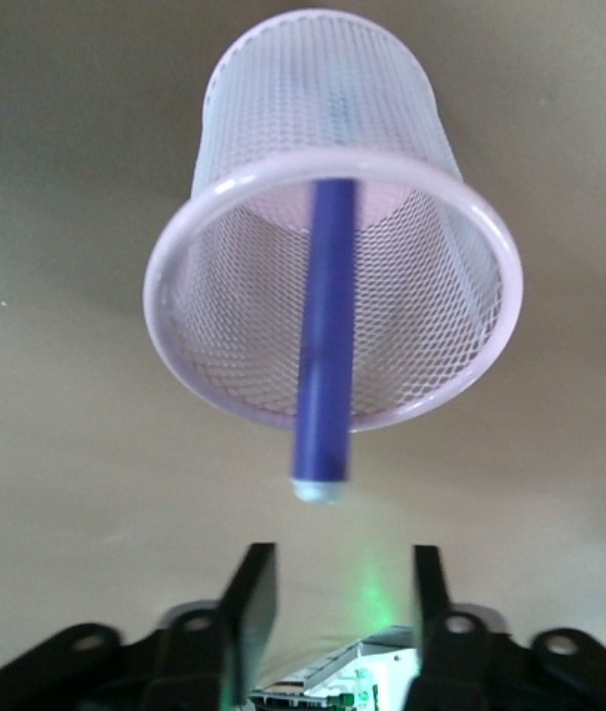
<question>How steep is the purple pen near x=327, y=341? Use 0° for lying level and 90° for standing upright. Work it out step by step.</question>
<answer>Ends: upper x=337, y=178; lower x=317, y=501
Axis, lower to upper (right, down, forward): (0.07, -0.96, 0.27)
Up: (0.03, 0.73, -0.68)
Result: 62 degrees</answer>
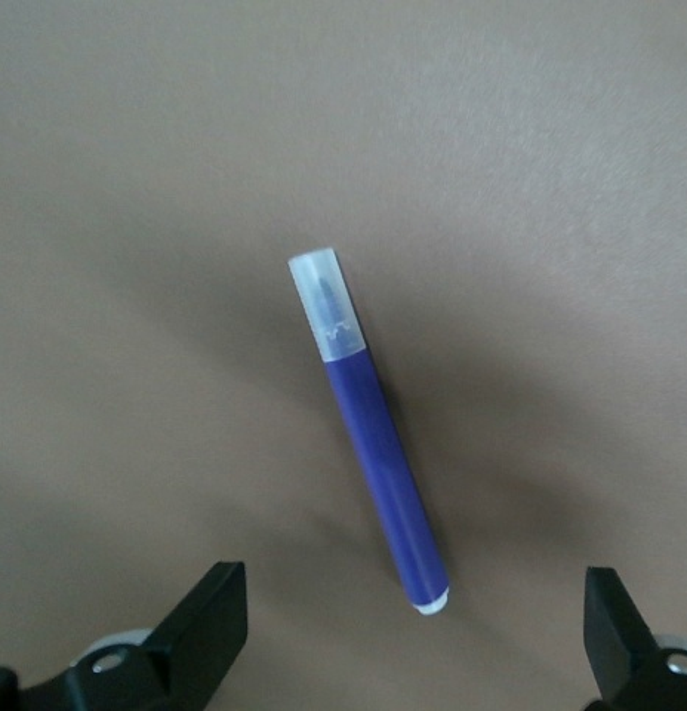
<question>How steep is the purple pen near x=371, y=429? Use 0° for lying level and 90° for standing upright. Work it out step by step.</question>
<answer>Ends: lower x=437, y=611; upper x=307, y=253
Axis, upper to lower (right, down, forward): (0.33, 0.94, 0.07)
Up: (-0.26, 0.19, -0.95)
Result: 1 degree</answer>
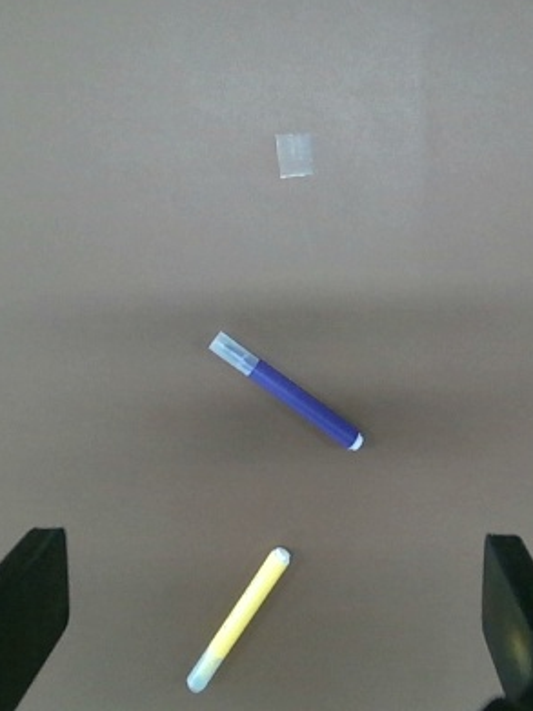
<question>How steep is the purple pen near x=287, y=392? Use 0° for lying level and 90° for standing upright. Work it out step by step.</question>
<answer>Ends: left x=213, y=339; right x=362, y=444
Axis, right to left (right, down, forward): (-0.82, -0.58, -0.03)
Up: (-0.08, 0.23, -0.97)
Result: 3 degrees</answer>
